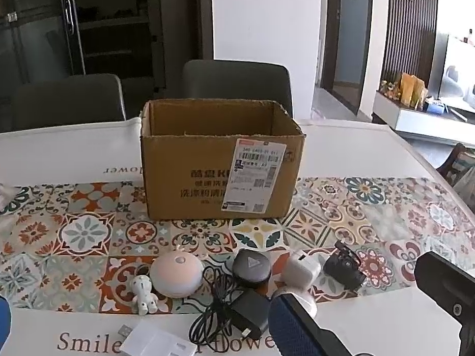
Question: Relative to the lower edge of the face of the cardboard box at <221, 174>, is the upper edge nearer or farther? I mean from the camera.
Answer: Nearer

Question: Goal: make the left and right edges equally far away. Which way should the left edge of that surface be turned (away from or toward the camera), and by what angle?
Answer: Turn it 9 degrees away from the camera

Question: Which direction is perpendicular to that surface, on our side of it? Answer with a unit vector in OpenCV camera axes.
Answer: x=0.17, y=0.57, z=-0.81

